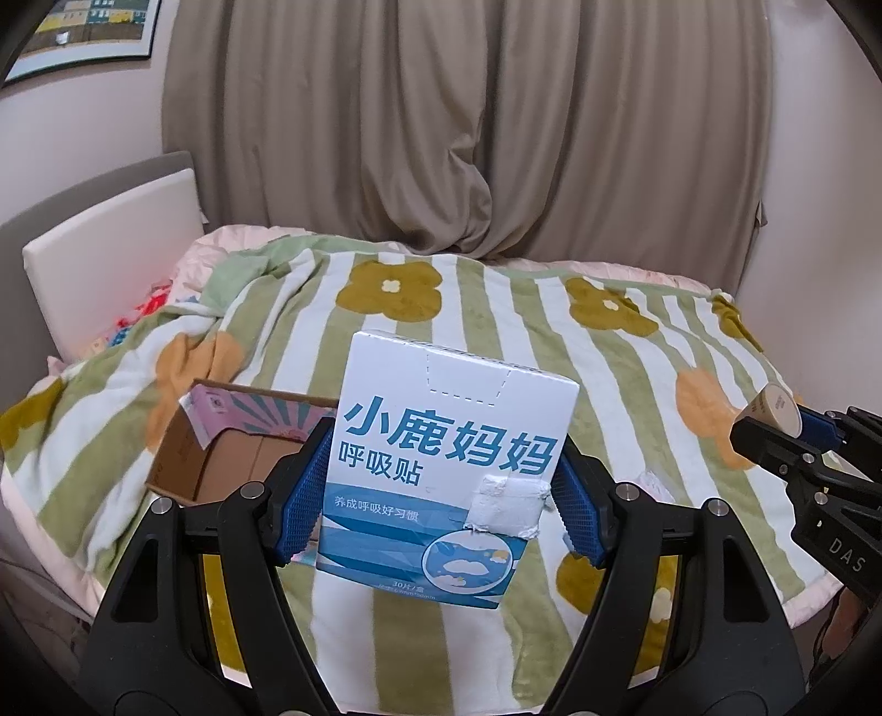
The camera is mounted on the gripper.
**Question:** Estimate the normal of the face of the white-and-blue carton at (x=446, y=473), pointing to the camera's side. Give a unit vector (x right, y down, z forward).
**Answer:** x=-0.04, y=0.03, z=-1.00

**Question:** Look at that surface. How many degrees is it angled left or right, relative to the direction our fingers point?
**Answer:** Left by 3°

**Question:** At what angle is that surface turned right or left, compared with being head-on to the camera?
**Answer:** Left by 2°

